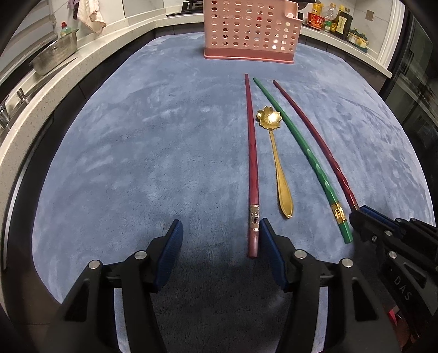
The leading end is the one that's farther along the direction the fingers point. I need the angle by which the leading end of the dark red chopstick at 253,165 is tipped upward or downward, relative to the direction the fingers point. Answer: 46 deg up.
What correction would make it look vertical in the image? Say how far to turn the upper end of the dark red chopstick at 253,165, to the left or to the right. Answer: Turn it 2 deg right.
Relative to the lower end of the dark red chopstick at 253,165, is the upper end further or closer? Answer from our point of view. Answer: Further.
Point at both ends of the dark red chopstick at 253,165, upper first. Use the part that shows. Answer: 246,74 and 252,258
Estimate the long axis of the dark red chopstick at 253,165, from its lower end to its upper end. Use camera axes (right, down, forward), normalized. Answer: (0.08, -0.87, 0.48)
